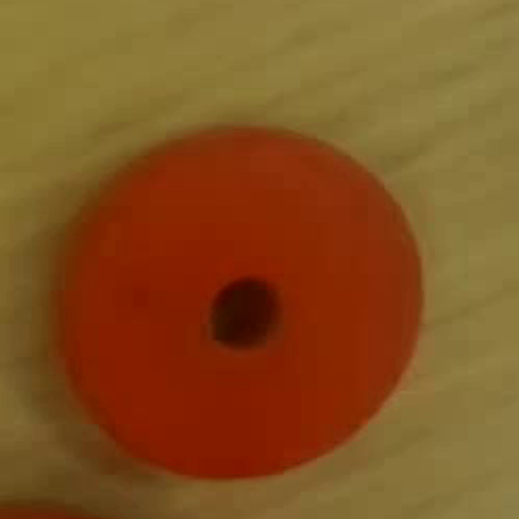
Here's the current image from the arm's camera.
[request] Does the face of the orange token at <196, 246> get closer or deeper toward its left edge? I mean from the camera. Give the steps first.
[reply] Normal (right, down, forward): (0.26, 0.16, -0.95)
Result: closer
